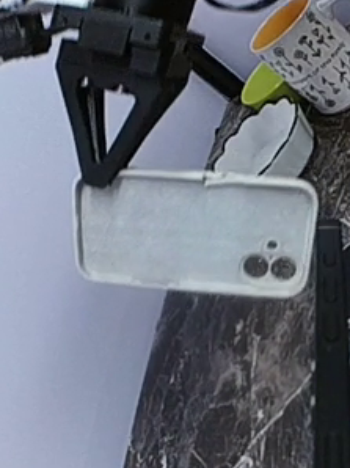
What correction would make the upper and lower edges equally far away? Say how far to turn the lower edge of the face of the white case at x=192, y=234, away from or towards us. turn it 15° towards us
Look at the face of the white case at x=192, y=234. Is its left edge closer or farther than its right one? farther
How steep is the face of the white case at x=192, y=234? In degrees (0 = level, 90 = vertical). 65°
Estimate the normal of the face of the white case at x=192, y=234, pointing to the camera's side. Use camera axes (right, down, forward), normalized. (-0.26, 0.25, -0.93)
